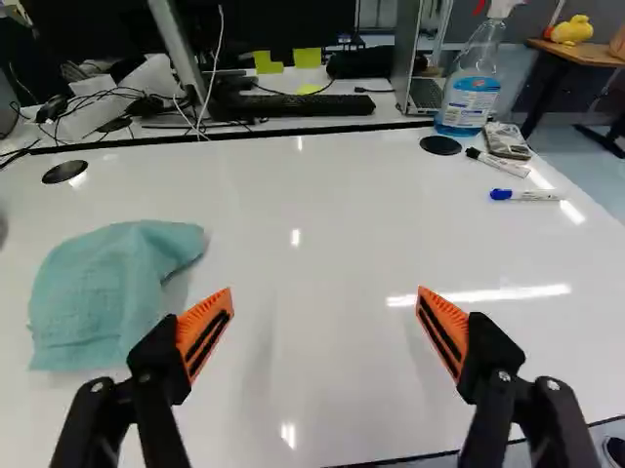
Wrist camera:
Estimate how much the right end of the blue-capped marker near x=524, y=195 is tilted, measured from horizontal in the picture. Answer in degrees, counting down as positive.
1

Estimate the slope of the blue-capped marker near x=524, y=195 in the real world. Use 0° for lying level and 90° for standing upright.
2°.

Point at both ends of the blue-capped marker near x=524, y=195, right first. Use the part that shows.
x=563, y=195 and x=490, y=194

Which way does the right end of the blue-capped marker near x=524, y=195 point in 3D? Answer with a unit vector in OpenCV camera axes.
(1.00, -0.01, 0.01)

